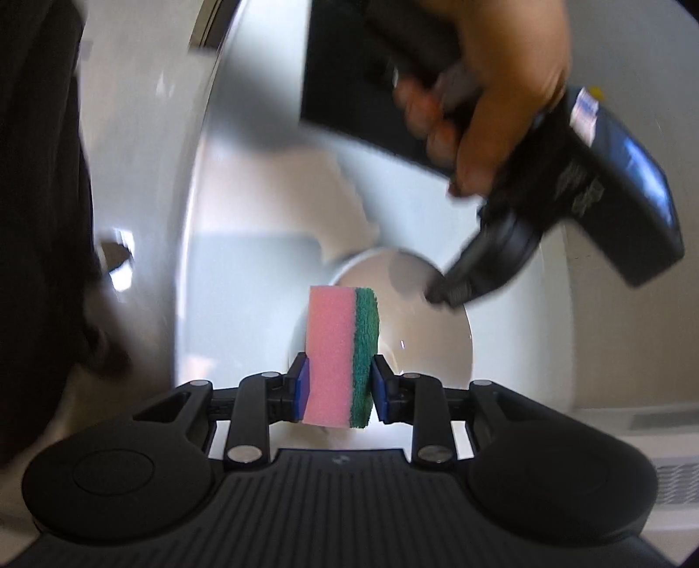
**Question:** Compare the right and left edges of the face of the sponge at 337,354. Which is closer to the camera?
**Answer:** The right edge

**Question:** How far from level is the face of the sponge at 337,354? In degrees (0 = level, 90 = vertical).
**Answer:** 39°

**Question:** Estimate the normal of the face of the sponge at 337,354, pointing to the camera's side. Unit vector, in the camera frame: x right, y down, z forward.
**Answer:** (-0.12, -0.16, -0.98)

